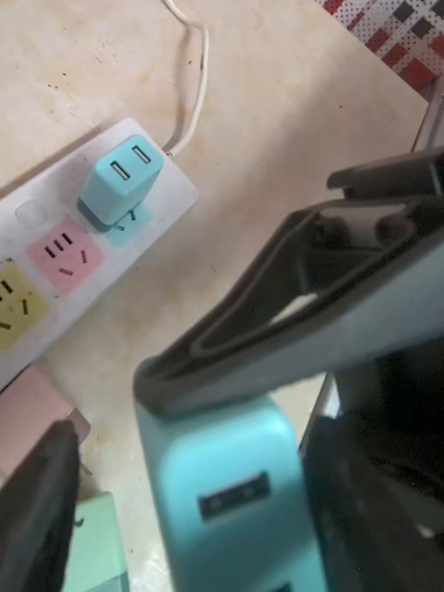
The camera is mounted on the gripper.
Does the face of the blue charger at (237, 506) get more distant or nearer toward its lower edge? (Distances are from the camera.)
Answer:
More distant.
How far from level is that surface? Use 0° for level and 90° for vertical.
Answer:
30 degrees.
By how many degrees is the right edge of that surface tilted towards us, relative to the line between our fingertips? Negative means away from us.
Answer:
-9
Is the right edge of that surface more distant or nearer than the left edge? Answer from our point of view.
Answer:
More distant.
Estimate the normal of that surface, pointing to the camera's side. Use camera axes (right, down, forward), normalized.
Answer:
x=0.24, y=0.17, z=-0.96
